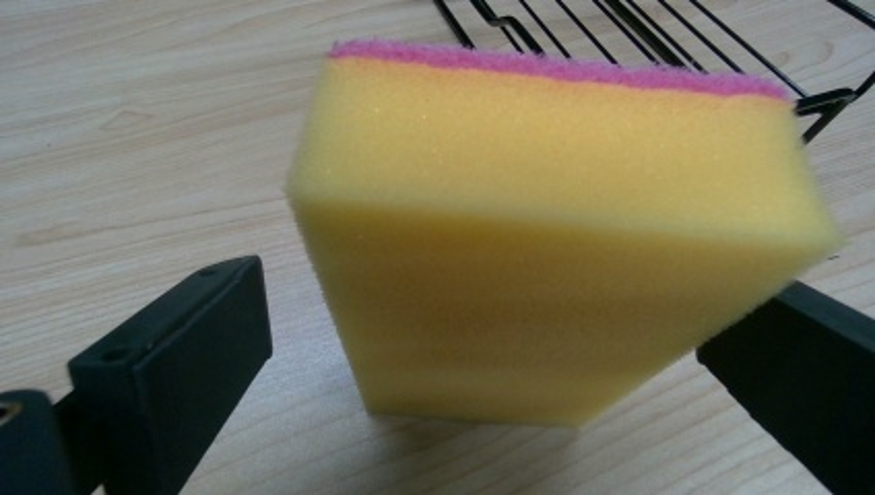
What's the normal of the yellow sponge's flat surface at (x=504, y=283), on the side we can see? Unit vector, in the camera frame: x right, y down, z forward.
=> (-0.05, 0.83, -0.56)
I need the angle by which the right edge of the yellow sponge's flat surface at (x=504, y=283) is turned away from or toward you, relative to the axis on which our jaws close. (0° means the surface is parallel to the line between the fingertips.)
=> toward by 3°
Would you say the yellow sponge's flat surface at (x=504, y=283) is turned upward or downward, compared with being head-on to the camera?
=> down
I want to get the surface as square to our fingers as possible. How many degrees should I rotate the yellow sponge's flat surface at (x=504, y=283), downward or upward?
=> turn it up by 39°
